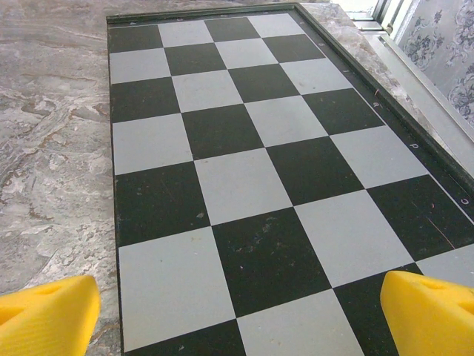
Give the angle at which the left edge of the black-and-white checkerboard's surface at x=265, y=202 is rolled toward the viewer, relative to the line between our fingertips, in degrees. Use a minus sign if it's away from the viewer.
3

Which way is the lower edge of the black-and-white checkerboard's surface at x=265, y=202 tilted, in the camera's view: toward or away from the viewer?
Toward.

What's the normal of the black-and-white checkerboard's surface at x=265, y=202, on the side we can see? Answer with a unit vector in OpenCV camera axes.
x=0.04, y=-0.62, z=-0.79

